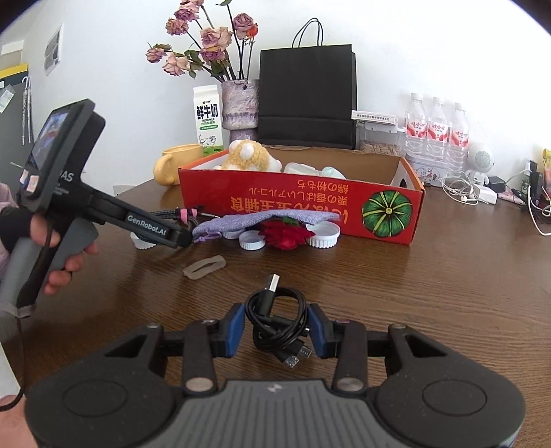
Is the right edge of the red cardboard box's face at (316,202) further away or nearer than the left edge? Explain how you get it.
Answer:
Normal (right, down, forward): (-0.34, 0.45, -0.83)
Result: nearer
